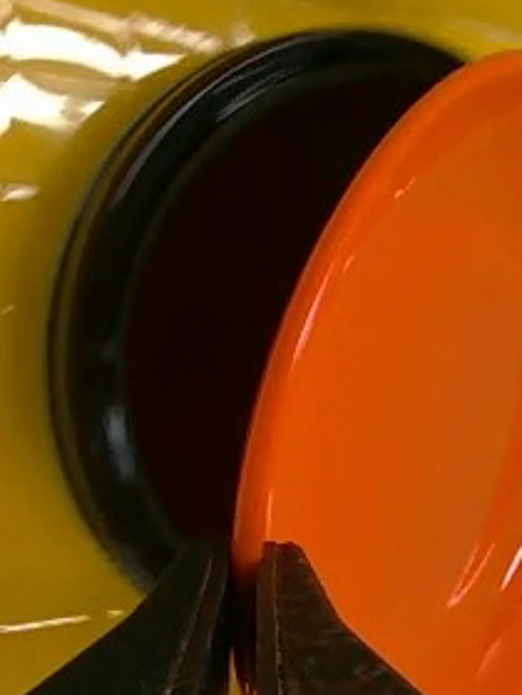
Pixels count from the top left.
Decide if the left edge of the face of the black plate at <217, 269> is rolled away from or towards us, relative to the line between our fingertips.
Towards.
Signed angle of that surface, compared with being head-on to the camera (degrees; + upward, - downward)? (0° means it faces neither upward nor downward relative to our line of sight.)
-3
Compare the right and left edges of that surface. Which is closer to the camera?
Left.
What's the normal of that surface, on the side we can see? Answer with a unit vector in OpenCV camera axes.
[0.53, 0.11, -0.84]
